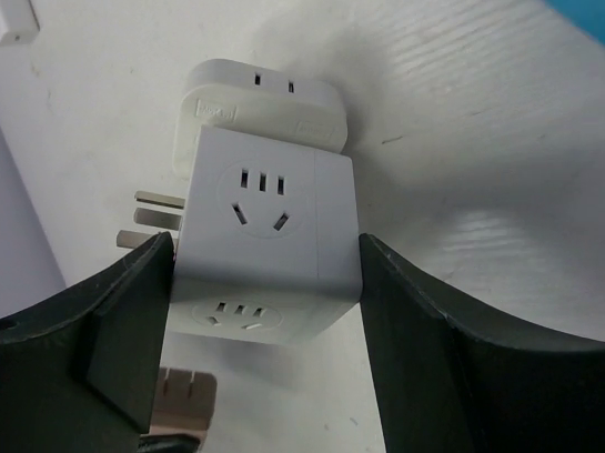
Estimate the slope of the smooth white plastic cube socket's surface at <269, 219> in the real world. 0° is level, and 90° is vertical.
82 degrees
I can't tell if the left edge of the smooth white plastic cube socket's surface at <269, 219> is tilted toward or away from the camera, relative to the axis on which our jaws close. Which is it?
Toward
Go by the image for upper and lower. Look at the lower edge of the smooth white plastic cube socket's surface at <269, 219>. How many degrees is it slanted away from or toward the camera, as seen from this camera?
29 degrees toward
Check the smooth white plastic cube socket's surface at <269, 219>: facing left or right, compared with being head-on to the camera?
Right
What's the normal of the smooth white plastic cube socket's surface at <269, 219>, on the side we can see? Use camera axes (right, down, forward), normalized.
[0.32, -0.45, -0.84]
